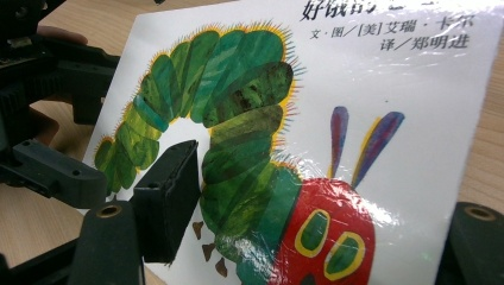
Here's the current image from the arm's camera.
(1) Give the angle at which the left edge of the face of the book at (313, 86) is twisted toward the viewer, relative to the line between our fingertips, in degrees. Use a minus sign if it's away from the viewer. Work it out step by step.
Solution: Normal (right, down, forward): (-0.46, -0.19, -0.87)
Line between the fingertips: (1.00, 0.01, 0.01)
Result: -28
